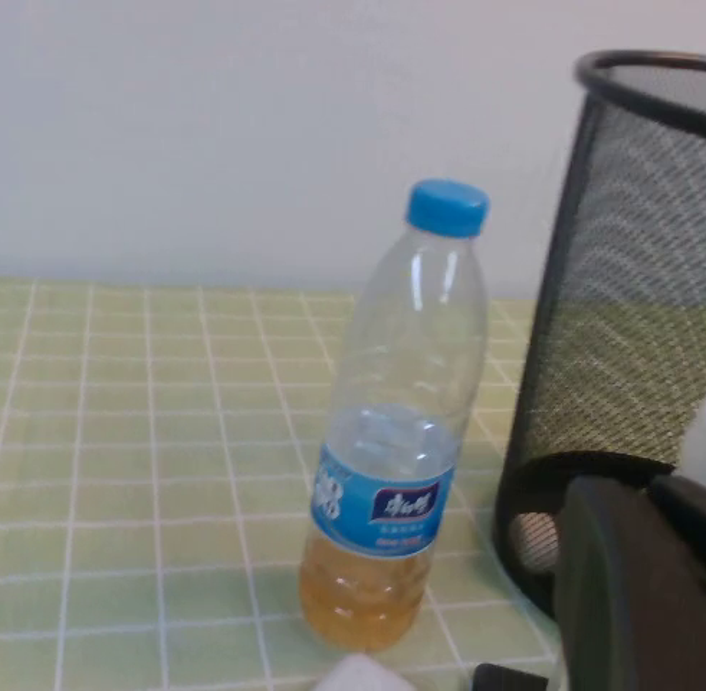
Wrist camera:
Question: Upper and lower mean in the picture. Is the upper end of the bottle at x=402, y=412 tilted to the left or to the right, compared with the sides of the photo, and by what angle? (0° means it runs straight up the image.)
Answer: 11° right.

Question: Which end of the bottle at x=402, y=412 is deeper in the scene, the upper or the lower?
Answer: Lower.

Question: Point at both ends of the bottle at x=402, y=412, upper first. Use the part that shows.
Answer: x=449, y=180 and x=356, y=650

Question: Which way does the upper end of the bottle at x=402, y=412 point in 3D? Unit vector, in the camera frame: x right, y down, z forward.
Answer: [0.16, -0.92, -0.35]

